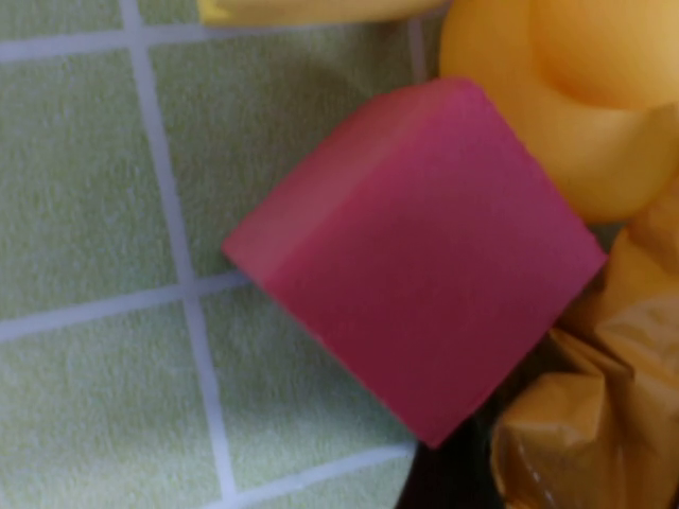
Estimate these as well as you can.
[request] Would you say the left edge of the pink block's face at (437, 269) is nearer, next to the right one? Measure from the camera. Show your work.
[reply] Normal (right, down, forward): (0.31, 0.11, -0.94)
Result: yes
